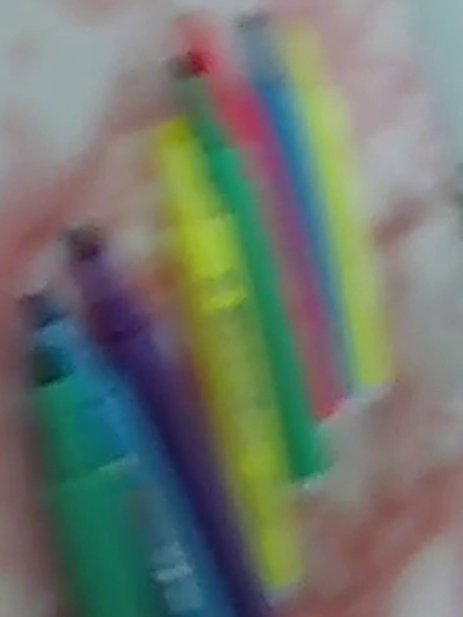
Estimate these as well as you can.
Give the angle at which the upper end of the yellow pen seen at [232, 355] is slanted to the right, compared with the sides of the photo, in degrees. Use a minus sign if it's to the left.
-14
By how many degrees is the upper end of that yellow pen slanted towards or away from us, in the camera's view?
7° towards us
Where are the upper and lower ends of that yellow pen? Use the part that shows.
[164, 122] and [281, 593]
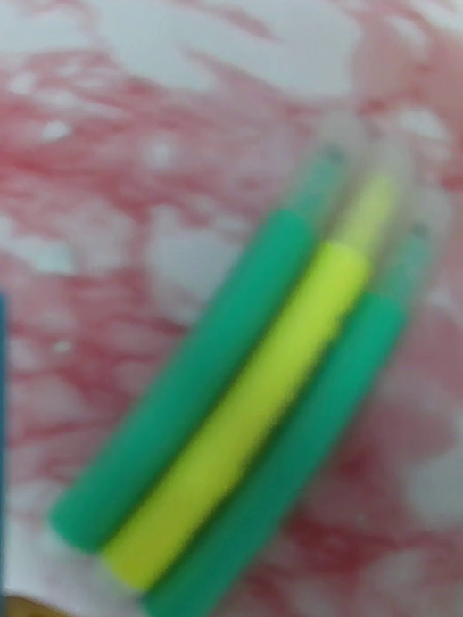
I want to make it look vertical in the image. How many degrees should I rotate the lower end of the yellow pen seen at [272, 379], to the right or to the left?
Turn it 34° to the right
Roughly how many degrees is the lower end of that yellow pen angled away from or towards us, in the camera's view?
15° towards us
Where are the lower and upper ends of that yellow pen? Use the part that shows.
[116, 577] and [392, 165]
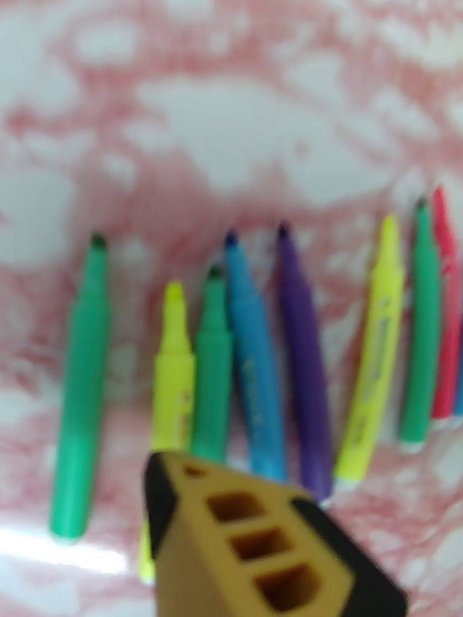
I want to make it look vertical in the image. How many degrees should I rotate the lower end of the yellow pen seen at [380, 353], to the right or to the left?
Turn it 9° to the right
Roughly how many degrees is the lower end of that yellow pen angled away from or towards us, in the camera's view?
7° towards us
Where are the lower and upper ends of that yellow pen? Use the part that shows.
[347, 486] and [390, 215]
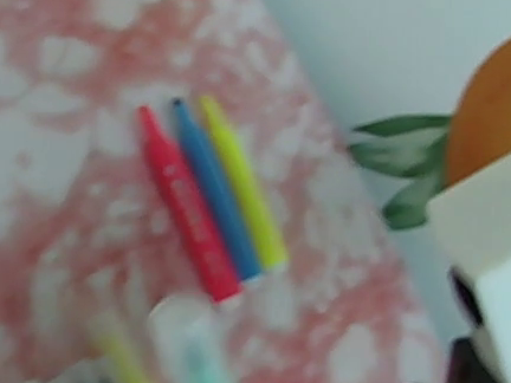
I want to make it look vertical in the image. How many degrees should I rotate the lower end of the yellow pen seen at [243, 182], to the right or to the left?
Turn it 24° to the left
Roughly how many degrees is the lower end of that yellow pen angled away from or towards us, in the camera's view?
12° towards us
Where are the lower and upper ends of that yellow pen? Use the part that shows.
[280, 268] and [204, 96]
